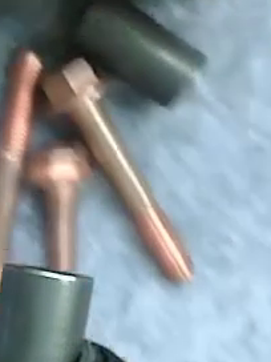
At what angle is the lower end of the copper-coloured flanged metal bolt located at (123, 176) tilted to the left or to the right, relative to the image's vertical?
31 degrees to the right

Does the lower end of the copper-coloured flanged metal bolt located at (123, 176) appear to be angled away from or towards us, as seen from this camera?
away from us

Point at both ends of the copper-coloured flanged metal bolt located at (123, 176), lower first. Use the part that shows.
(186, 281) and (59, 68)

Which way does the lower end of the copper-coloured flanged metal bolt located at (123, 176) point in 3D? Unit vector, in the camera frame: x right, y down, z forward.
(0.48, 0.80, 0.36)

